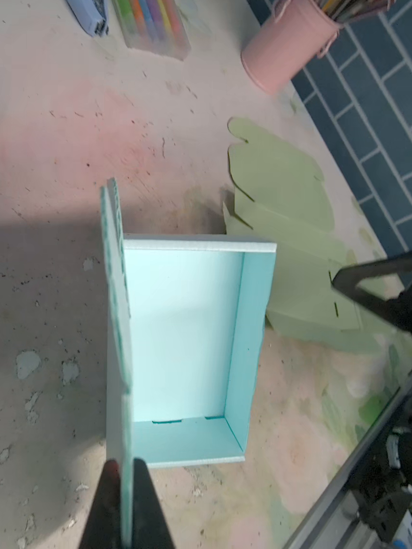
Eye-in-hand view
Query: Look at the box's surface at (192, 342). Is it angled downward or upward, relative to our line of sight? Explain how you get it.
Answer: Normal (right, down, forward): (0.31, 0.27, -0.91)
Result: Down.
